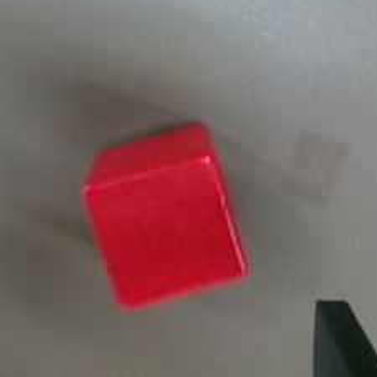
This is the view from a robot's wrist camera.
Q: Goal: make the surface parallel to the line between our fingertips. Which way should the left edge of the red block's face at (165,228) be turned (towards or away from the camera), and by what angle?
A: turn it towards the camera by 1 deg
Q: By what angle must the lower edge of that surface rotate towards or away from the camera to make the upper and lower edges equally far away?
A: turn it towards the camera by 23 deg
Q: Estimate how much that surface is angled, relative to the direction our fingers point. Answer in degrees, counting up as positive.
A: -4
